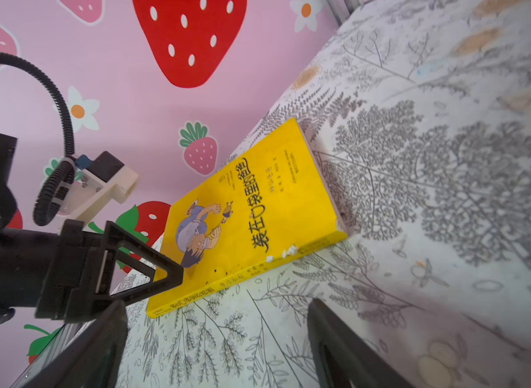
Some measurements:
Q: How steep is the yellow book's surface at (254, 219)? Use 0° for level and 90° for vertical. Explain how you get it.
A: Normal (right, down, forward): x=-0.56, y=-0.55, z=-0.62
Up: x=-0.58, y=-0.58, z=-0.57
Result: 4 degrees
